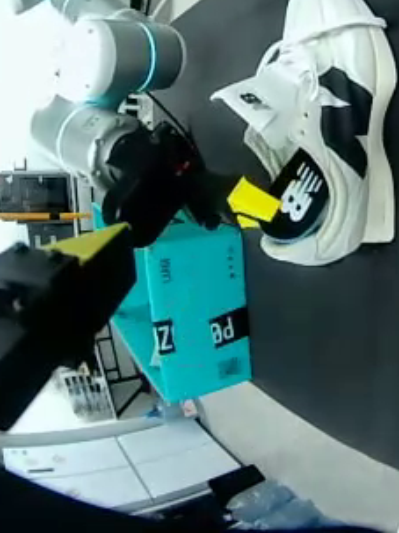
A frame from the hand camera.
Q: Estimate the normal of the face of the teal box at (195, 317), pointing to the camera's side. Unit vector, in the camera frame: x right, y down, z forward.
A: x=0.46, y=0.25, z=-0.85
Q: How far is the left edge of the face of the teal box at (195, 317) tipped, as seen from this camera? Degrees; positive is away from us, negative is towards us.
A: -29
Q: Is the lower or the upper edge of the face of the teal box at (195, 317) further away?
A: The lower edge
